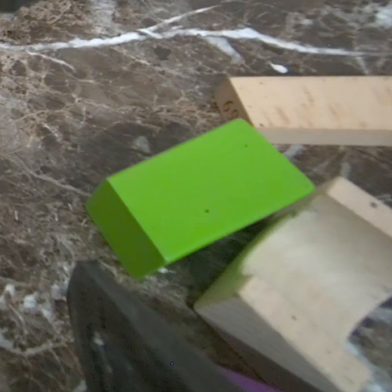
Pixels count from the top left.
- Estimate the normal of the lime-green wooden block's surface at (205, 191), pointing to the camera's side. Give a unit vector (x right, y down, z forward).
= [0.40, -0.41, -0.82]
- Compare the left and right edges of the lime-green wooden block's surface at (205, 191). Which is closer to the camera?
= the left edge
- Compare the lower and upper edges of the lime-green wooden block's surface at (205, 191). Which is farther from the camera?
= the upper edge
